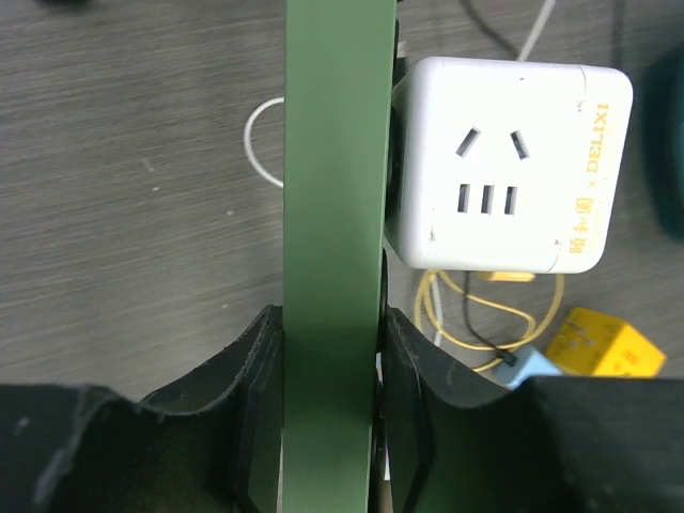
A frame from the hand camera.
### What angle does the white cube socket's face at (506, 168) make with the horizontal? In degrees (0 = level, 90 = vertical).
14 degrees

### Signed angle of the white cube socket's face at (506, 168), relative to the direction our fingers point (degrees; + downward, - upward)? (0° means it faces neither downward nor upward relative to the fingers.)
-38

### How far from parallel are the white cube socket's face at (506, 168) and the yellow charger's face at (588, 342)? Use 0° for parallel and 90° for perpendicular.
81 degrees

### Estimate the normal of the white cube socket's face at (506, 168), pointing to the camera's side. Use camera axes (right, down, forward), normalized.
[0.00, 0.21, -0.98]

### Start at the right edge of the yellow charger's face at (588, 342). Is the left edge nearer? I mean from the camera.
no

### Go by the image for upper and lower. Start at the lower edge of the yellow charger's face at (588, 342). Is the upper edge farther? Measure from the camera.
yes

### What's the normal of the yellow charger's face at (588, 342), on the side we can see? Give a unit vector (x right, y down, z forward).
[-0.78, -0.56, -0.27]

